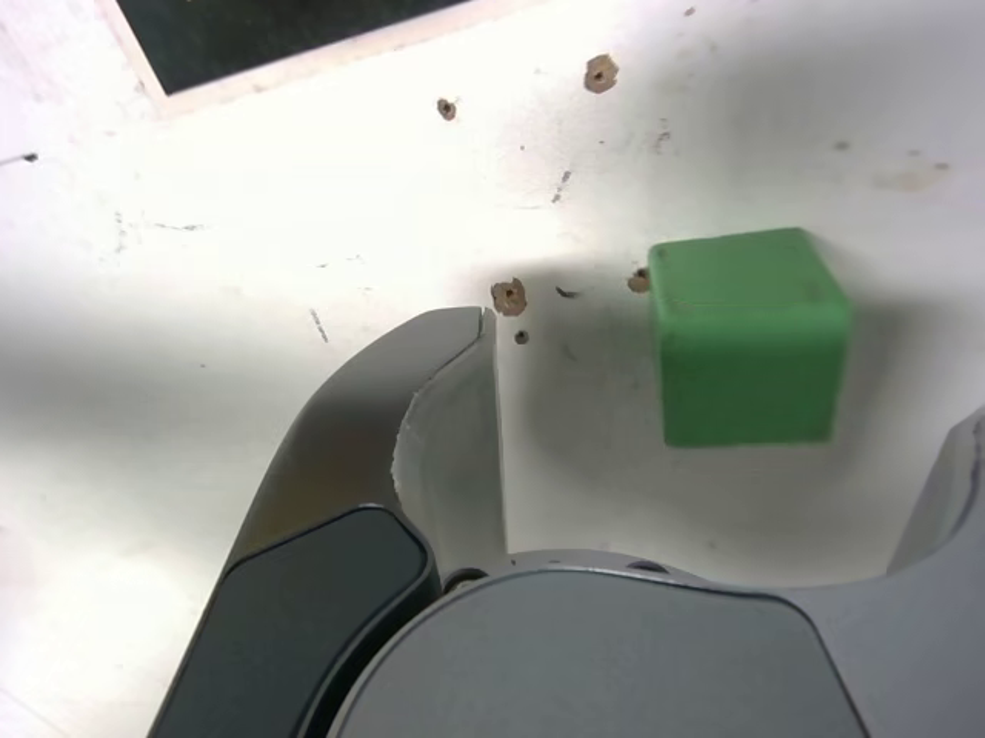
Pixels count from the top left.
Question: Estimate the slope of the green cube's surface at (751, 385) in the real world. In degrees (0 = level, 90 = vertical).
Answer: 2 deg

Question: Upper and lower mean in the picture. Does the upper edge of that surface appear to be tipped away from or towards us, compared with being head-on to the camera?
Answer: Towards

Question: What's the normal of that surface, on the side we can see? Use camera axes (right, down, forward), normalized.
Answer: x=-0.12, y=0.55, z=-0.82

